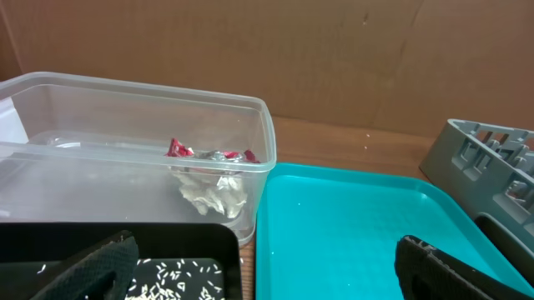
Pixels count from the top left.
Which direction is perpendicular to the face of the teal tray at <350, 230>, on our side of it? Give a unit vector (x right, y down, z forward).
(0.15, -0.85, -0.51)
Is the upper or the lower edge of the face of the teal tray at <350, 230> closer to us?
lower
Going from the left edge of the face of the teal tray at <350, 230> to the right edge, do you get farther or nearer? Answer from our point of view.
farther
